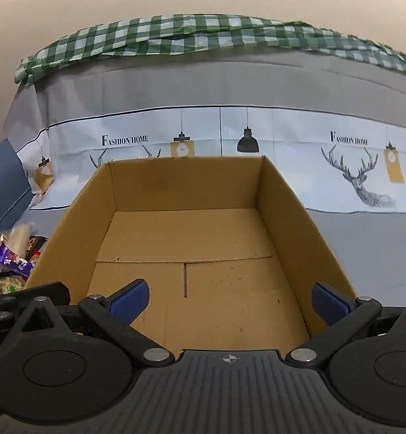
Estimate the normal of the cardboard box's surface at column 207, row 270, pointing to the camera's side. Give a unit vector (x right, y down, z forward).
(-0.04, -0.82, -0.57)

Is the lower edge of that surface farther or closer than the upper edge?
closer

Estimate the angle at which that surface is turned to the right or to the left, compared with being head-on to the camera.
left by 3 degrees

